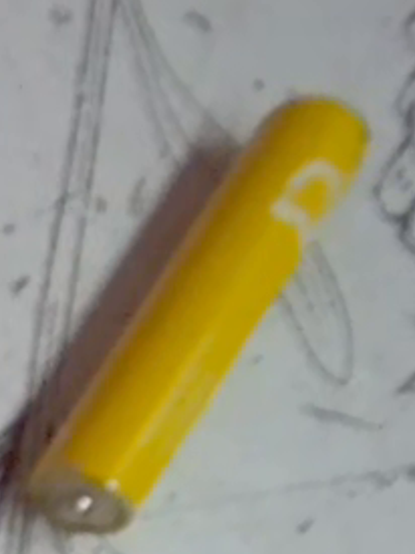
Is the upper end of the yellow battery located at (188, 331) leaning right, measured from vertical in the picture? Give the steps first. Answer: Ends: upper (329, 100); lower (67, 529)
Result: yes
